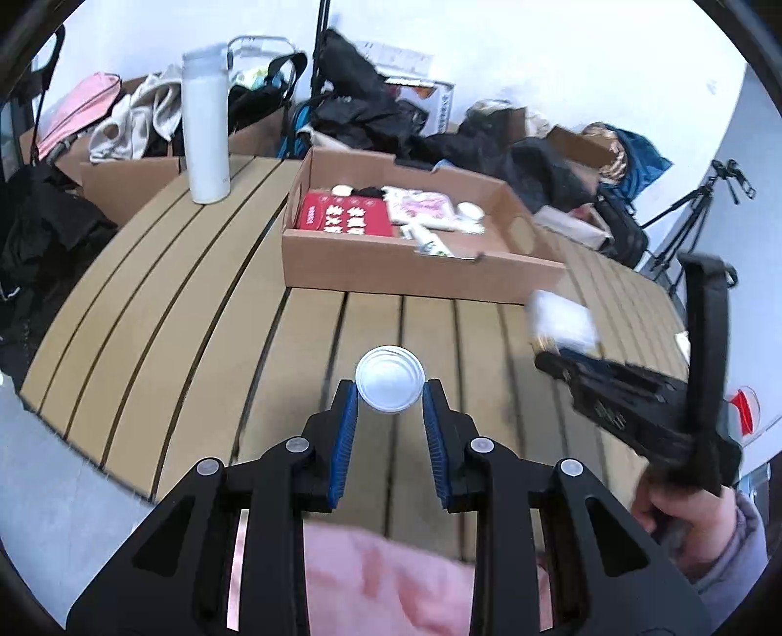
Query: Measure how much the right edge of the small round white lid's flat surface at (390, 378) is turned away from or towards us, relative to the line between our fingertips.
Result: 3 degrees away from us
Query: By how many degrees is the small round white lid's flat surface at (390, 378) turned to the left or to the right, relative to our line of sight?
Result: 4 degrees to the right
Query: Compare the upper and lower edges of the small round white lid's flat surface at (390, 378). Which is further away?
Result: The upper edge
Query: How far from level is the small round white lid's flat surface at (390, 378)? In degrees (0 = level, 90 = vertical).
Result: 20 degrees
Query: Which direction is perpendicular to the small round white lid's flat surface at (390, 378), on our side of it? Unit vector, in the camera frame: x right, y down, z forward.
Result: (0.07, -0.35, -0.94)
